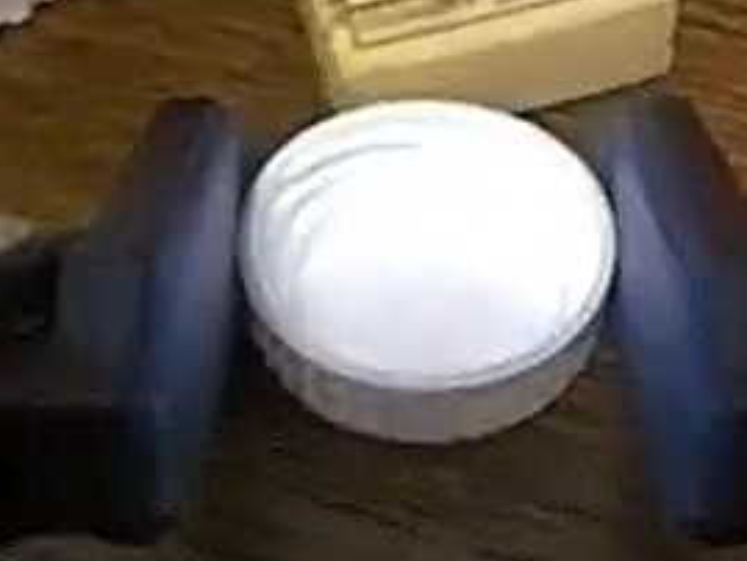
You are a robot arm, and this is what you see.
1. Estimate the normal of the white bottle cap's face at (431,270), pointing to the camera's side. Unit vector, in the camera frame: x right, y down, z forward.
x=-0.03, y=-0.46, z=-0.89
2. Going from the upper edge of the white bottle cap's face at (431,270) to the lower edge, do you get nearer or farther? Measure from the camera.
Nearer.
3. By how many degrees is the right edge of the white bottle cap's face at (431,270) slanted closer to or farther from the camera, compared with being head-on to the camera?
Closer by 1 degree.
